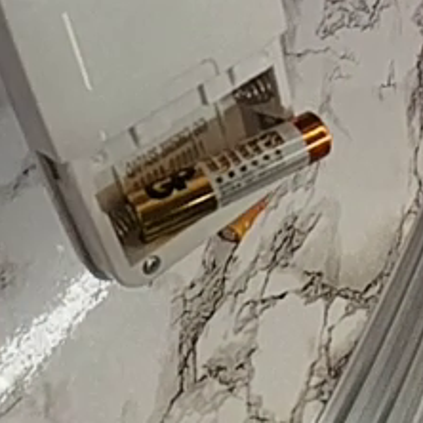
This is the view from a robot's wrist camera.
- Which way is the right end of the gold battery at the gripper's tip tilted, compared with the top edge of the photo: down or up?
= Up
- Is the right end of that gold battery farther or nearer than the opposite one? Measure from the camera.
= Farther
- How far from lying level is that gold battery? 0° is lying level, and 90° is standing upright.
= 29 deg
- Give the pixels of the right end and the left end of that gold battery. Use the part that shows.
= column 328, row 130 and column 118, row 227
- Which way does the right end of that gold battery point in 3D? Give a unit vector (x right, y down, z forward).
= x=0.88, y=-0.42, z=0.23
